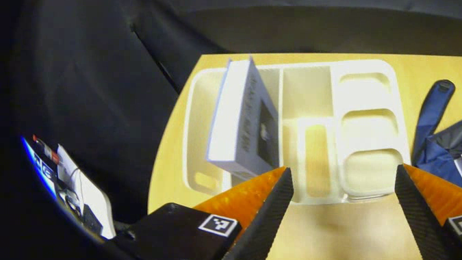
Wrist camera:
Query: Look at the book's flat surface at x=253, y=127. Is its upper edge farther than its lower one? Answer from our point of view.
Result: yes
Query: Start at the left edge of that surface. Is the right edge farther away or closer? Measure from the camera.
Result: farther away
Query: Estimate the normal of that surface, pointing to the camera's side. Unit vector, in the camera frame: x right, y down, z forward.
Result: (0.89, -0.09, -0.44)
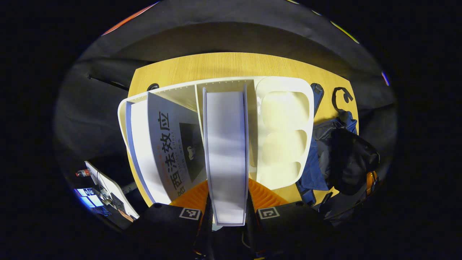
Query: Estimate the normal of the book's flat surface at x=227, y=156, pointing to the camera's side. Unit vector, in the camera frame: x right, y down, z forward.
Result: (0.03, 0.01, -1.00)
